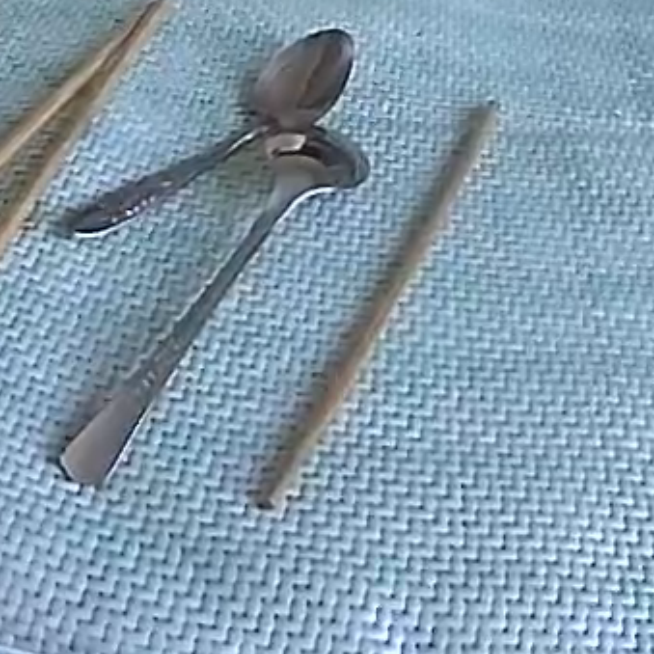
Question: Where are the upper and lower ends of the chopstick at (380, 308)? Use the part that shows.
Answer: (491, 104) and (262, 507)

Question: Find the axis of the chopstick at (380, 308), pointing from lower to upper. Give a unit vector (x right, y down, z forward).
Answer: (0.38, -0.64, 0.67)

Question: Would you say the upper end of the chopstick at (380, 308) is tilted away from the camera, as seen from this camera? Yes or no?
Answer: yes

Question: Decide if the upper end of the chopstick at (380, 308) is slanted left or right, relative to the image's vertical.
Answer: right

